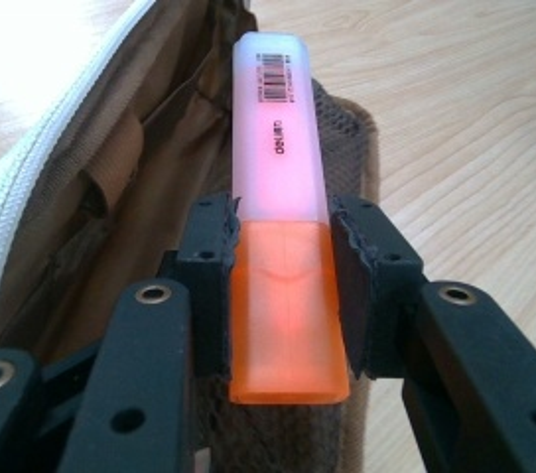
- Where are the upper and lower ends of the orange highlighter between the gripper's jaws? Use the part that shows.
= (262, 32) and (296, 405)
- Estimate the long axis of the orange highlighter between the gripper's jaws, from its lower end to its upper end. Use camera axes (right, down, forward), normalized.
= x=-0.07, y=-0.91, z=0.40
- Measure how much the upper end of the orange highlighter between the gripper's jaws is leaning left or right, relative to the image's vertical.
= 5 deg left
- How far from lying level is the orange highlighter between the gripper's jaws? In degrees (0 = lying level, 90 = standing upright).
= 12 deg
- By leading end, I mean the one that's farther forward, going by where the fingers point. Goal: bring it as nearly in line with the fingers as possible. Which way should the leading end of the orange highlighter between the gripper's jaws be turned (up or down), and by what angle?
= turn it 49 deg down
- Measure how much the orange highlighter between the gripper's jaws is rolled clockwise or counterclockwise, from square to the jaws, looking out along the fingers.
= 4 deg counterclockwise
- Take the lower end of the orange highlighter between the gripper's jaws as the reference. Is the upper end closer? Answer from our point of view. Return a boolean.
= false
